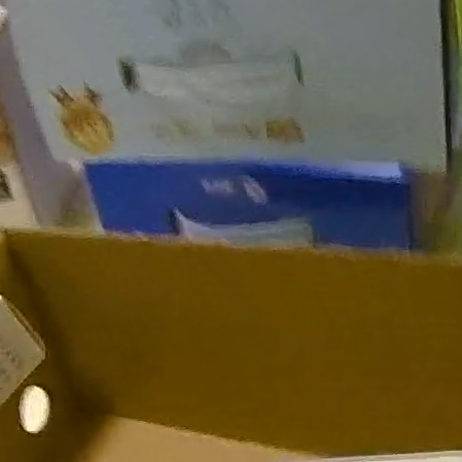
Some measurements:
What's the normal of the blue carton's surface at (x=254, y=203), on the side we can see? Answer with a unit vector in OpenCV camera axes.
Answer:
[-0.41, 0.52, -0.75]
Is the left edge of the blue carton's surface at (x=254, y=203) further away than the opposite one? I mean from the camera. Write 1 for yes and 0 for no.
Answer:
1
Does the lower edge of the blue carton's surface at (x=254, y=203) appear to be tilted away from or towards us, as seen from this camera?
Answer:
Away.
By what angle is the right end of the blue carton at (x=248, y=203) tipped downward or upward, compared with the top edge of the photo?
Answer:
2 degrees down.
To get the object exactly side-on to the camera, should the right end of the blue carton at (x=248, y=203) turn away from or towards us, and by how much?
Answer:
Turn it 27 degrees away from us.
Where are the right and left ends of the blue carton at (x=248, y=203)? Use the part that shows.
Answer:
(x=414, y=211) and (x=83, y=199)
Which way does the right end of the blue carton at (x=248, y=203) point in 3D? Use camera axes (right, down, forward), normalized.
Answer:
[0.89, 0.05, -0.45]
